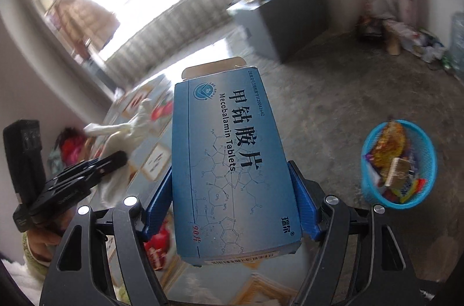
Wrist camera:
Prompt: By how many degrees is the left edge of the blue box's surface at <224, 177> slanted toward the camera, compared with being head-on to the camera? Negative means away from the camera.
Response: -7

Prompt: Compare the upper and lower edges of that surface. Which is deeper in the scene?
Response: upper

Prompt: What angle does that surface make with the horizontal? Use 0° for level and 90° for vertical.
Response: 23°

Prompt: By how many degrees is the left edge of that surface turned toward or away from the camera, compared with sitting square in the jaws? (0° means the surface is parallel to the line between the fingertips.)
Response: away by 5°

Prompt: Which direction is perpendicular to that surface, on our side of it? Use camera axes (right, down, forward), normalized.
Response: x=-0.09, y=-0.36, z=-0.93

